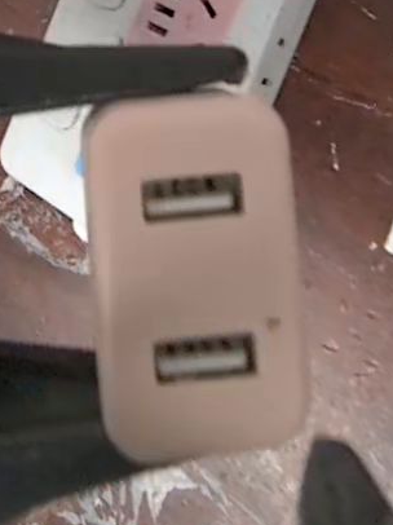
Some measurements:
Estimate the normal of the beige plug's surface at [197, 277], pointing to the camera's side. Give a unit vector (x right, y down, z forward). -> [0.09, 0.18, -0.98]
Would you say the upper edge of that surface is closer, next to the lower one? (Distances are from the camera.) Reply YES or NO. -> YES
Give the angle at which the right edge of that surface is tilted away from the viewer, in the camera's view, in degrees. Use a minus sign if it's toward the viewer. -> 5
